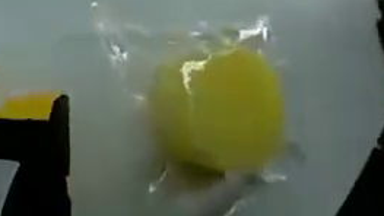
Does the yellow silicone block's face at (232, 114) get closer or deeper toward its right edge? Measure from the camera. Deeper.
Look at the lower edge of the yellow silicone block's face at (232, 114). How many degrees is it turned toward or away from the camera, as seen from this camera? Toward the camera by 4°.
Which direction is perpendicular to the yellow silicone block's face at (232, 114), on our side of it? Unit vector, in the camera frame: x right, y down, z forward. x=0.60, y=-0.04, z=-0.80
